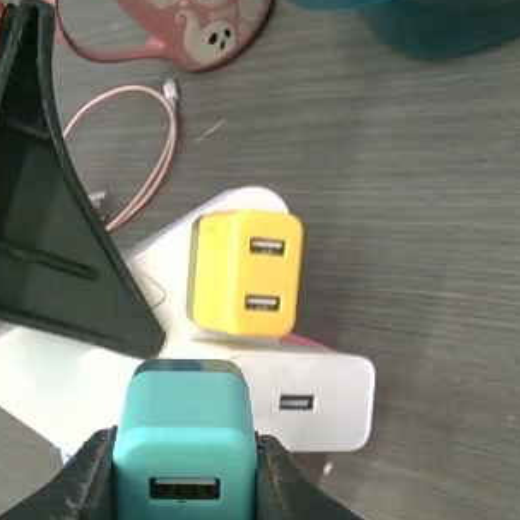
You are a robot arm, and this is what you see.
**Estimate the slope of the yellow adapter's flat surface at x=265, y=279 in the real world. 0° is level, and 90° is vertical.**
60 degrees

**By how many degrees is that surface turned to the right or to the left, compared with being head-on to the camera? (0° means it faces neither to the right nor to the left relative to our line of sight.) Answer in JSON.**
{"direction": "right", "degrees": 23}

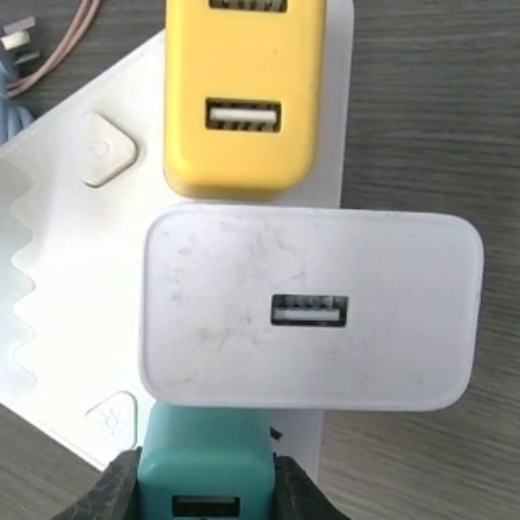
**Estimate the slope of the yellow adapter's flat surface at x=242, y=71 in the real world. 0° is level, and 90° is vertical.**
39 degrees

